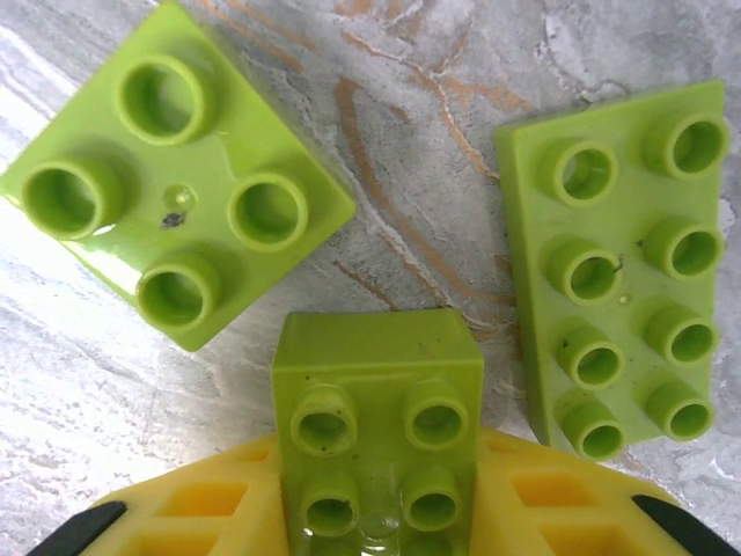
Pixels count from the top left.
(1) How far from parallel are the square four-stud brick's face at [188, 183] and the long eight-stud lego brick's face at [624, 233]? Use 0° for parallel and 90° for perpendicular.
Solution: 3°
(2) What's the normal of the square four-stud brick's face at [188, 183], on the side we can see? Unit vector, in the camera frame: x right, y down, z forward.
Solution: x=0.07, y=0.31, z=-0.95
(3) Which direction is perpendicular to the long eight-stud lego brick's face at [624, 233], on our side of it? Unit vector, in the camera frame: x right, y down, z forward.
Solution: x=0.03, y=0.34, z=-0.94
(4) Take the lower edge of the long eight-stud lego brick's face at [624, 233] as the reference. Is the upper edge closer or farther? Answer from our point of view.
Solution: Closer
